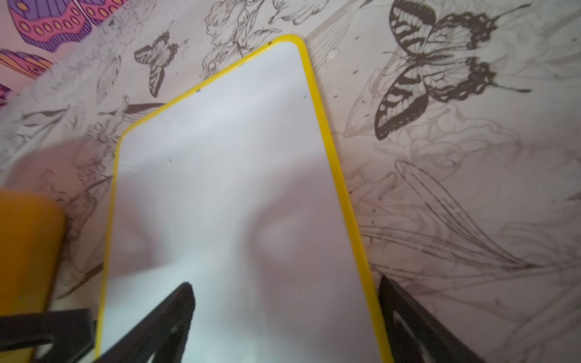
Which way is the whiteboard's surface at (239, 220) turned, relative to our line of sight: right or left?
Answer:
Left.
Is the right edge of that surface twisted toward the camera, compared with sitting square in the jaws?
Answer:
Yep.
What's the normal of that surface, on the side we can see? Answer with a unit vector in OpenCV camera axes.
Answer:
(-0.37, -0.24, -0.90)
